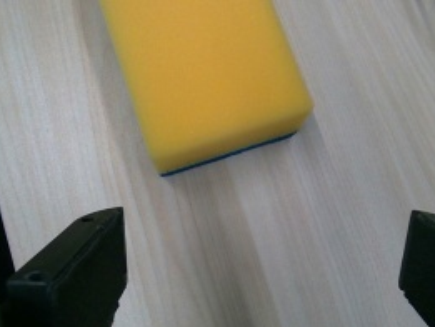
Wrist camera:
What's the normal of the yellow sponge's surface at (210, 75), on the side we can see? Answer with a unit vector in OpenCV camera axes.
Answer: [0.03, -0.20, -0.98]
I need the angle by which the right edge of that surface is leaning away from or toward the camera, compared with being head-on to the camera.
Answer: 1° away
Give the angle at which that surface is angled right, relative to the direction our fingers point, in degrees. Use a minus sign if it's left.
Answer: 3
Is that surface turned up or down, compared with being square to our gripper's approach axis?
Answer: up
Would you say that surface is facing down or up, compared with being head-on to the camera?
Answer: up
